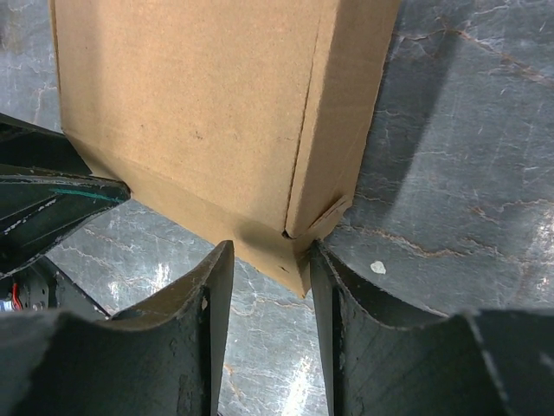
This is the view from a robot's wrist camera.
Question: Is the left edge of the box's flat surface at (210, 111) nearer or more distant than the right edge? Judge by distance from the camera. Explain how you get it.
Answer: Normal (right, down, forward): [-0.56, 0.21, -0.80]
Result: More distant.

